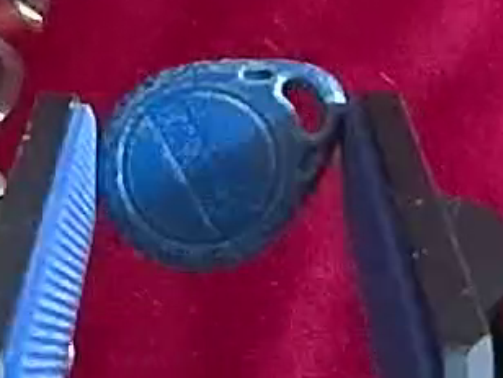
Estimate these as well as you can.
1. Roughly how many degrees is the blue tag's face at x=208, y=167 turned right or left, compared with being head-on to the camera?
1 degree right
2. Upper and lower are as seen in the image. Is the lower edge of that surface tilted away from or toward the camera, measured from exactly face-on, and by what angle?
1 degree toward the camera
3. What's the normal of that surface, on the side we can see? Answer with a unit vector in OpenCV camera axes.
(0.06, 0.00, -1.00)
